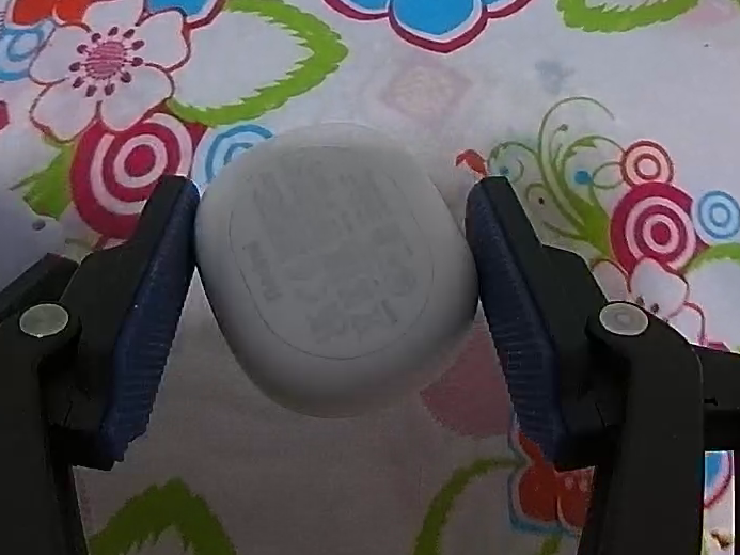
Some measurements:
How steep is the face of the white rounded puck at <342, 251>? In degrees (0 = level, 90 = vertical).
7°
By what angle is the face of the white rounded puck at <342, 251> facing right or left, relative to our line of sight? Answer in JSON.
{"direction": "left", "degrees": 3}
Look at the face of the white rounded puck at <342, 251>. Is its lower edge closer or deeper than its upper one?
closer
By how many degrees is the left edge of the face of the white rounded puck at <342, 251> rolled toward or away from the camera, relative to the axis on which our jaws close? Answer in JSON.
{"direction": "away", "degrees": 4}
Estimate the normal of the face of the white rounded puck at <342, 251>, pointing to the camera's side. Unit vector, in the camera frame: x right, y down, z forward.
[-0.01, -0.28, -0.96]
